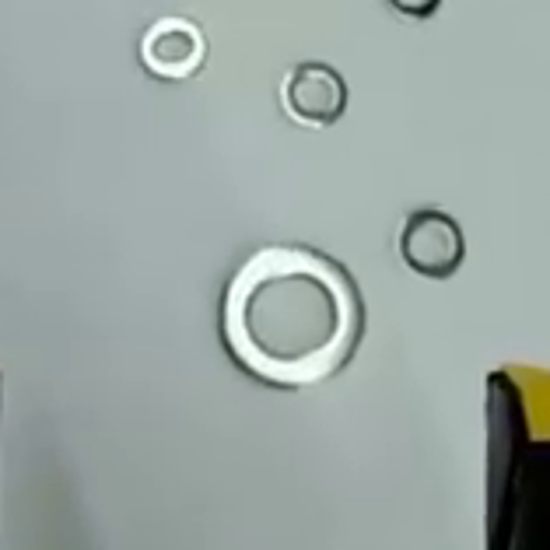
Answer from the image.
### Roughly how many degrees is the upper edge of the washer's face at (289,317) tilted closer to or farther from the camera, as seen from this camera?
Farther by 8°

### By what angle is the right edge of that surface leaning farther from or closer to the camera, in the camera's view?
Farther by 4°

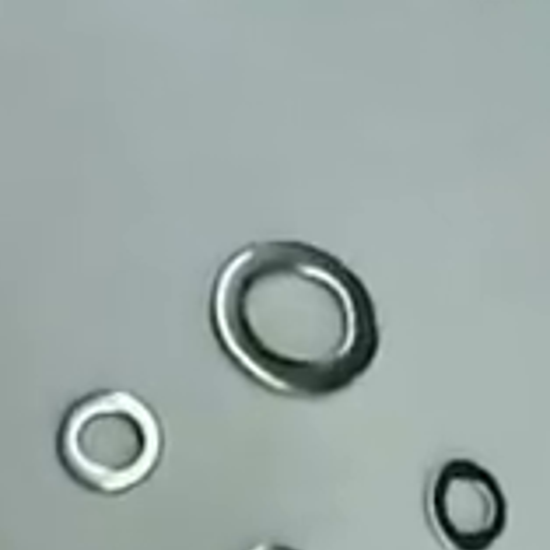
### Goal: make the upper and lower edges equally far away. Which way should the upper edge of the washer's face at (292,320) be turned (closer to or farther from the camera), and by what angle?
Turn it closer to the camera by 30°

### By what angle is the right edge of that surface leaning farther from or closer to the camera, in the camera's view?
Farther by 18°

